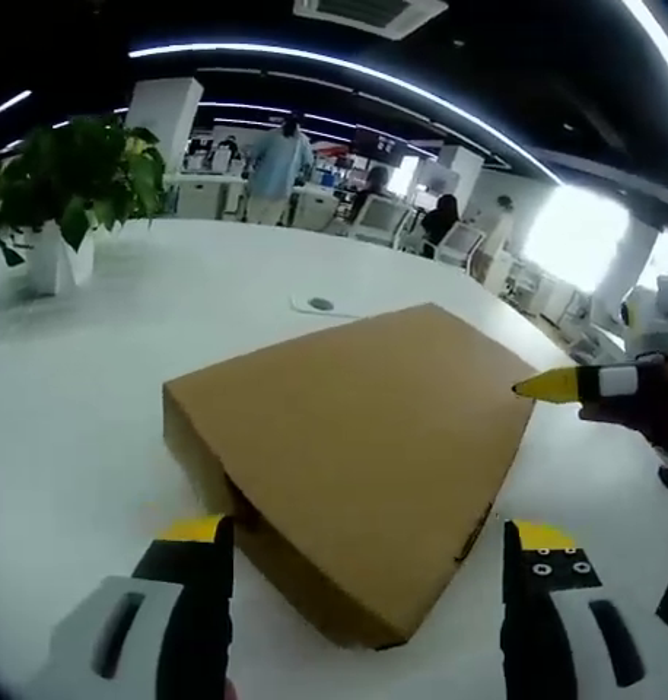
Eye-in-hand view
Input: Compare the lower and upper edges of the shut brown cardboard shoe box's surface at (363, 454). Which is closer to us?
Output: The lower edge
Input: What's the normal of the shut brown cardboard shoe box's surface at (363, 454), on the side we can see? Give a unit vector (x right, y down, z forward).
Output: [0.25, -0.81, -0.53]
